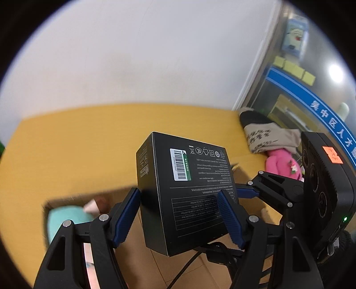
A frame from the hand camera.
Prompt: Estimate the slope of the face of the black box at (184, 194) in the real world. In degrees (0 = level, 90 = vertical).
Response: 26 degrees.

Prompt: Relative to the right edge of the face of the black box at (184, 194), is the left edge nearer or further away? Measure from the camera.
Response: Nearer.

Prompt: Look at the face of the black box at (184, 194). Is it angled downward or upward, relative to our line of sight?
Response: Upward.

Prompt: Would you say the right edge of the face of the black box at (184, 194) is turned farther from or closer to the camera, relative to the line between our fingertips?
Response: Farther from the camera.

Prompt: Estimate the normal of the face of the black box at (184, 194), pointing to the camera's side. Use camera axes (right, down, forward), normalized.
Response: (0.55, -0.42, -0.72)

